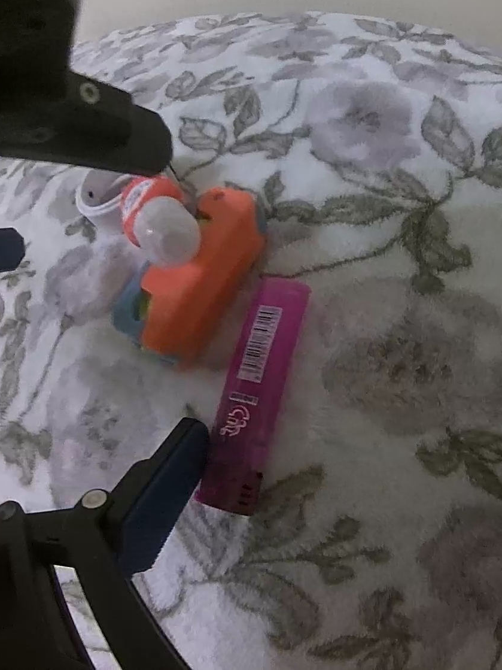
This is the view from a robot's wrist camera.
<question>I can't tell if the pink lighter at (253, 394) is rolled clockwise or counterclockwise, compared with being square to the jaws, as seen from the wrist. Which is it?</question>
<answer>CW</answer>
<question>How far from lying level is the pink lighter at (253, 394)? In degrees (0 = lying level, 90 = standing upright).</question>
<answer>1 degree</answer>
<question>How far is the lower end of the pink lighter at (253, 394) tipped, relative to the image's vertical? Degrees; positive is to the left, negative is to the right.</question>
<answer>16</answer>
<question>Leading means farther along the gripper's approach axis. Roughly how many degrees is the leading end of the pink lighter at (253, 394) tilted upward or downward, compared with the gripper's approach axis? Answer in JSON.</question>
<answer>{"direction": "up", "degrees": 48}</answer>
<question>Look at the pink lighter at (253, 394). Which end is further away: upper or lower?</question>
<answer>upper</answer>
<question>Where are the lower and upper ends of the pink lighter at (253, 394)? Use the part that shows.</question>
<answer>(223, 510) and (288, 278)</answer>
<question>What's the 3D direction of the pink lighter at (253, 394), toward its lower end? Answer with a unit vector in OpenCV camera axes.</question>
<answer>x=-0.30, y=0.90, z=-0.32</answer>
